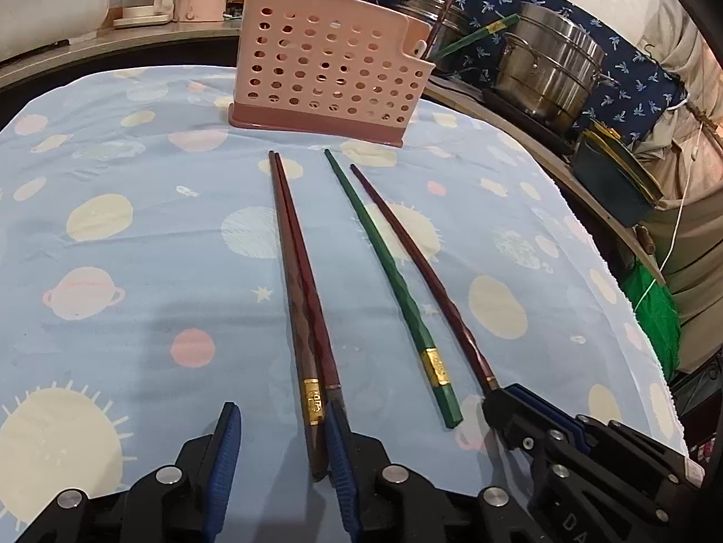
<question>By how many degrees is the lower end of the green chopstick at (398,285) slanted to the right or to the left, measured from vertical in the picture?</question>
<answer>right by 25°</answer>
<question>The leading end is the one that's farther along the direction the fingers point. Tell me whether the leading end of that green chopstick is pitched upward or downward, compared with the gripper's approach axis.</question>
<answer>up</answer>
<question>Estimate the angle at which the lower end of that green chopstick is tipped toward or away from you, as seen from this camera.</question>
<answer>toward by 42°</answer>
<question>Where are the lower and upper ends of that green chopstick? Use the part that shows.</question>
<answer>(455,427) and (325,149)</answer>
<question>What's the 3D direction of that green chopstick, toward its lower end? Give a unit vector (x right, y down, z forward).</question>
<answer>x=0.30, y=0.73, z=-0.62</answer>
